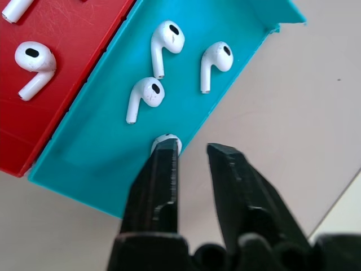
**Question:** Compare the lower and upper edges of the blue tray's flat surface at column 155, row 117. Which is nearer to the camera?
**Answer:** upper

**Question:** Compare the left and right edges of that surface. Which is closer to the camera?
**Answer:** left

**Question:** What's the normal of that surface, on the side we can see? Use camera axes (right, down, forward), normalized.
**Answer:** [0.25, 0.33, -0.91]

